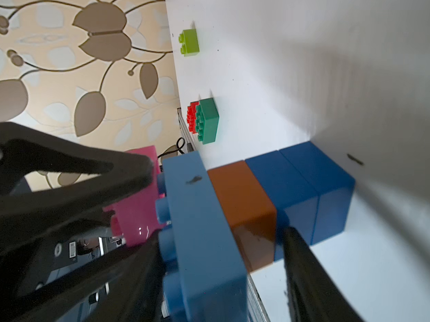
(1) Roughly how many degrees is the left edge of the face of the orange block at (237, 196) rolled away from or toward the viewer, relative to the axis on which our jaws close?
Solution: Away from the viewer by 3°.
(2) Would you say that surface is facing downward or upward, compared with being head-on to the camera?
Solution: Upward.
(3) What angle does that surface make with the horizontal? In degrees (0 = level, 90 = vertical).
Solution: 89°.
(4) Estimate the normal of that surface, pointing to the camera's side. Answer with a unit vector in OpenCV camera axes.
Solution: x=-0.06, y=-0.79, z=-0.61
